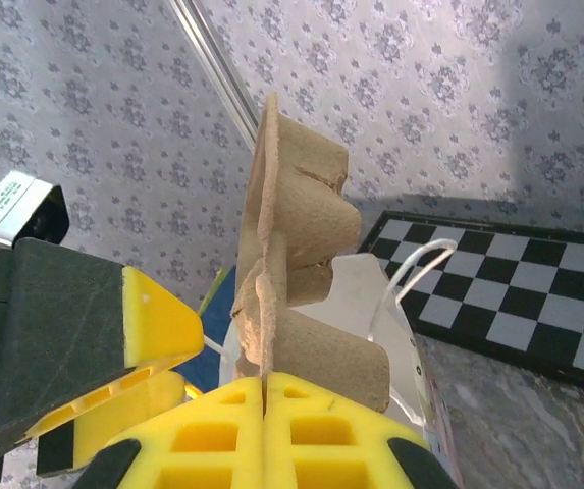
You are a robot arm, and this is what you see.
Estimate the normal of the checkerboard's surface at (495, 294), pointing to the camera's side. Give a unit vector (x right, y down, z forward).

[-0.41, -0.67, -0.62]

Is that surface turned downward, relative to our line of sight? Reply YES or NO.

NO

